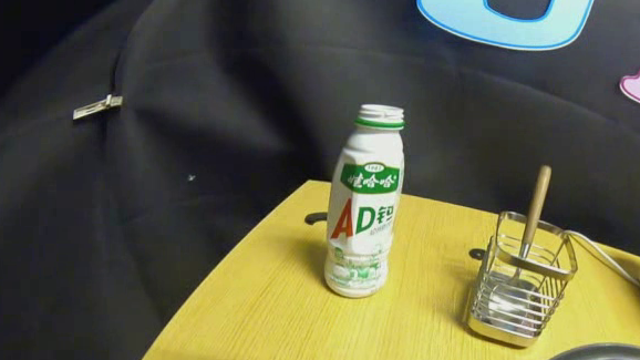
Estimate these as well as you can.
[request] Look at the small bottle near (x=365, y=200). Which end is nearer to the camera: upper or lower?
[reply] upper
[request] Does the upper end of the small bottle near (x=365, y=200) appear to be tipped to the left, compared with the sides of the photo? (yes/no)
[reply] no
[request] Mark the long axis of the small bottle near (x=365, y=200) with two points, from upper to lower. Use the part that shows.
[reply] (x=383, y=105) and (x=353, y=297)
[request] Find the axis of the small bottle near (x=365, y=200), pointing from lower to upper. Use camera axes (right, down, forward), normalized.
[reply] x=0.07, y=-0.98, z=-0.19
